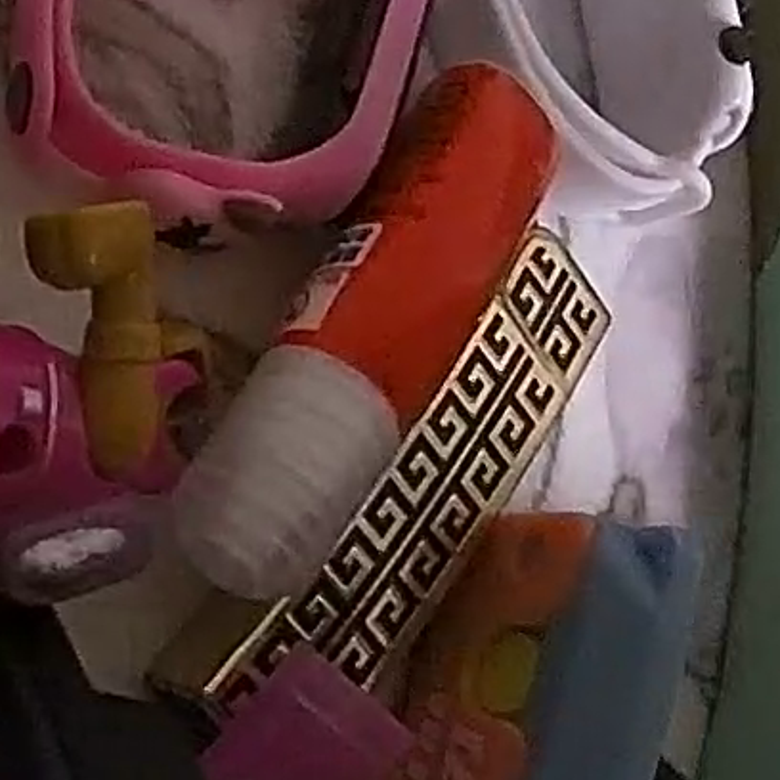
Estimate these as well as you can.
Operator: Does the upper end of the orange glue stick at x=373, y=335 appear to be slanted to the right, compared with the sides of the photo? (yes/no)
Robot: Yes.
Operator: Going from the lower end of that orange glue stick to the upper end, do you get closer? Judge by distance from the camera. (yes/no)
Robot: No.
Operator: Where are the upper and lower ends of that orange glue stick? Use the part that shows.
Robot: x=506, y=72 and x=219, y=588
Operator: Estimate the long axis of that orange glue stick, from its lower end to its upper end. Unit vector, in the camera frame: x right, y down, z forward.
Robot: (0.48, -0.82, 0.31)
